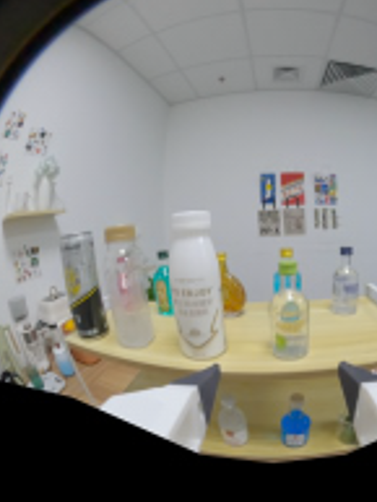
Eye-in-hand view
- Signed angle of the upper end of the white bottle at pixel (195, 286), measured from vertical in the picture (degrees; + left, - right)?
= 8
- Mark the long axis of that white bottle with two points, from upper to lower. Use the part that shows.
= (187, 213) and (208, 358)
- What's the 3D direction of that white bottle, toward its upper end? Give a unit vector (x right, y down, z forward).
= [-0.11, -0.99, -0.01]
